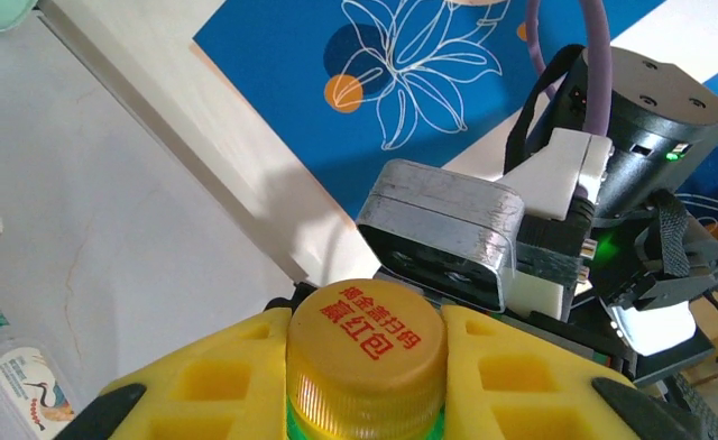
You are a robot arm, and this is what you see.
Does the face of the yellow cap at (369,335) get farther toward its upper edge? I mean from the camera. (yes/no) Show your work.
Normal (right, down, forward): x=-0.01, y=-0.88, z=-0.48
Result: Yes

